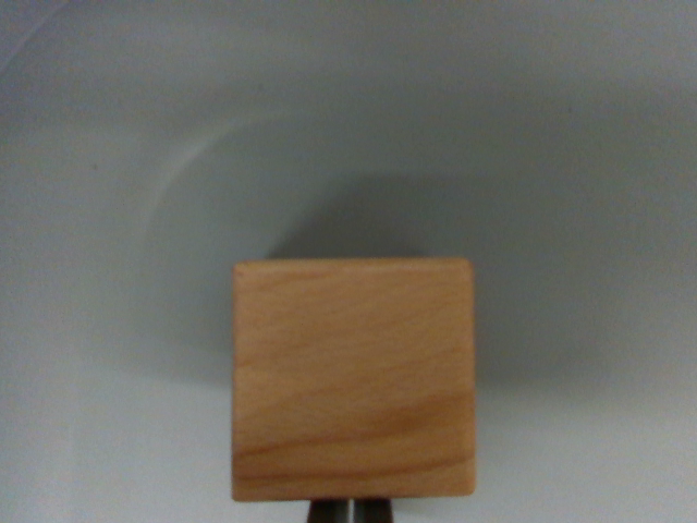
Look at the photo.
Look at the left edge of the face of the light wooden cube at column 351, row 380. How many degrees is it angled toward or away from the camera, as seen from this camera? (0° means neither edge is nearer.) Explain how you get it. Normal (right, down, forward): x=0.02, y=-0.05, z=-1.00
Result: 1 degree toward the camera.
